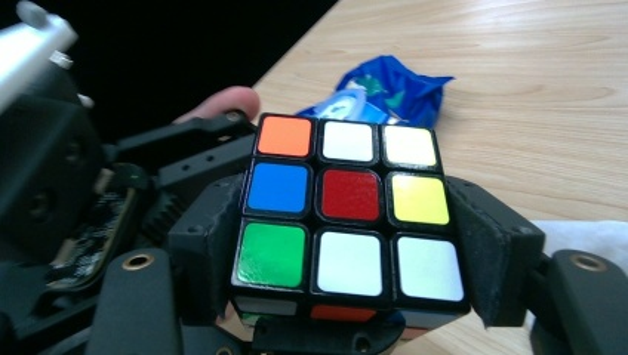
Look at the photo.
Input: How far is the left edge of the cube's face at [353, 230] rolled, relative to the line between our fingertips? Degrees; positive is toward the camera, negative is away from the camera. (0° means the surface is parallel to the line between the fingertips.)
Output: 4
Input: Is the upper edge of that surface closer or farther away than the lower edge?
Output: farther away
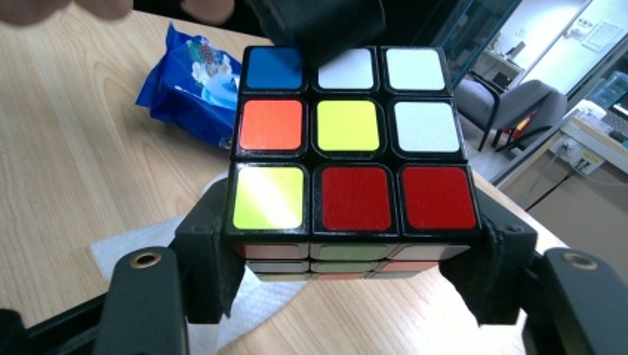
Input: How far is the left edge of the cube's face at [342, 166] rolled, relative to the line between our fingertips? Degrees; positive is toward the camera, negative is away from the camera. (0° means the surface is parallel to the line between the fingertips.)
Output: -1
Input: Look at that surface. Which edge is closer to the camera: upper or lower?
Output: lower
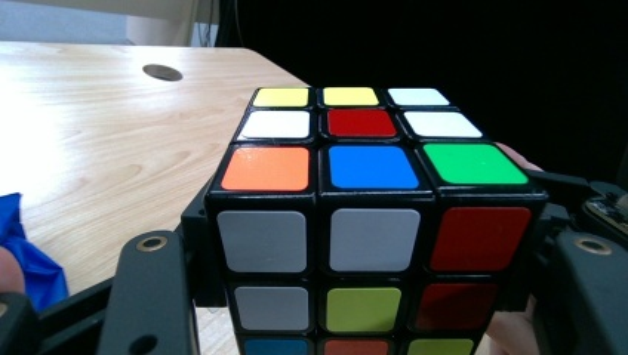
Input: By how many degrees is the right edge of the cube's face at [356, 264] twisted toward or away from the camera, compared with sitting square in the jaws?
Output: 2° toward
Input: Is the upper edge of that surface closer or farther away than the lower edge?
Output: closer
